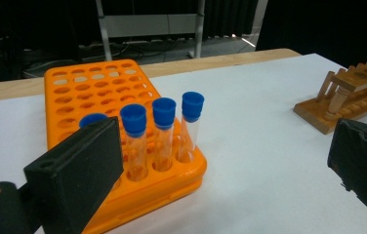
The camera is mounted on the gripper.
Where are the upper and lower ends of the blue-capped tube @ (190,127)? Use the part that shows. (194,92) and (185,162)
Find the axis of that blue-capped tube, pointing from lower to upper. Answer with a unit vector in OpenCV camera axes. [0.06, -0.72, -0.69]
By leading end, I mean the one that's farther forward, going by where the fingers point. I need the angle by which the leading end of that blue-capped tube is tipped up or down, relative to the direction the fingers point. 64° down
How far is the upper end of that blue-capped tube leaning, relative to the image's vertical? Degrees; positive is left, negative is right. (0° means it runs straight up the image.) -7
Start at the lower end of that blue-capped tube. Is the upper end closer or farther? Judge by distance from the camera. closer
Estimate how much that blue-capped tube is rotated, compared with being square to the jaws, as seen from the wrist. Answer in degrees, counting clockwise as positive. 8
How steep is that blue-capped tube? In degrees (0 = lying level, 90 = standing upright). 85°
